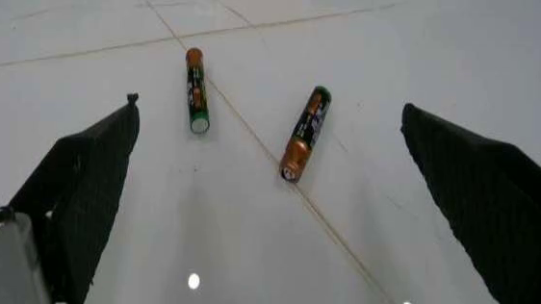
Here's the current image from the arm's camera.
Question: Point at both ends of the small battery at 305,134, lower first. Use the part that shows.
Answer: 285,180 and 325,88

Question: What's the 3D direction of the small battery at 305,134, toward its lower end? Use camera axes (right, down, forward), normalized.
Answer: x=-0.47, y=0.72, z=-0.52

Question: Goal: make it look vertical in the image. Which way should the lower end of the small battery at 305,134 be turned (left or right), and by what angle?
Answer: turn it right by 23 degrees

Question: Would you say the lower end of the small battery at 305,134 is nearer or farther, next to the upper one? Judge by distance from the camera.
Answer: nearer

